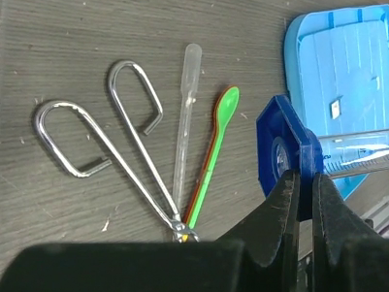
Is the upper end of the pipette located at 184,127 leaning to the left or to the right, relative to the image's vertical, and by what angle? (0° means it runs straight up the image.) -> to the right by 7 degrees
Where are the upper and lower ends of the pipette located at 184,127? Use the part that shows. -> 194,44 and 175,210
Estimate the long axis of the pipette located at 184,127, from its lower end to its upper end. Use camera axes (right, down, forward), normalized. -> [0.11, -0.99, -0.04]
